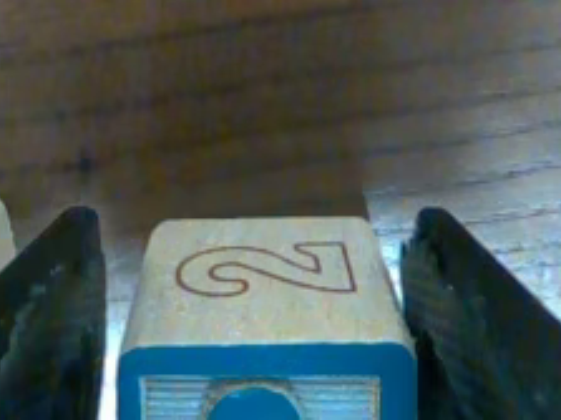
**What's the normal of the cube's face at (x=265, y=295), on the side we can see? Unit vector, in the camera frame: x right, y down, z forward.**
(-0.02, -0.93, -0.36)

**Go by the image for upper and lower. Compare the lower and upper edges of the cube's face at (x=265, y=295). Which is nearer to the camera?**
lower

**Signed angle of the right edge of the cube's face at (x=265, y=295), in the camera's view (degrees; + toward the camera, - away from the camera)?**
3

